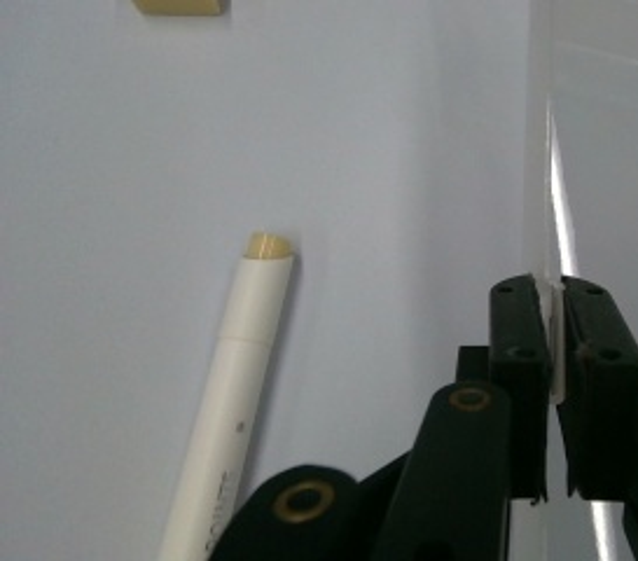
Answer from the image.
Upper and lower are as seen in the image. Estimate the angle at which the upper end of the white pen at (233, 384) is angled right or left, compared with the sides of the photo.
14 deg right
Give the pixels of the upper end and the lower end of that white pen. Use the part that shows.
(271, 235) and (189, 560)
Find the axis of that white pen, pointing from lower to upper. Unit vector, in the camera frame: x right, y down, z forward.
[0.21, -0.96, 0.18]
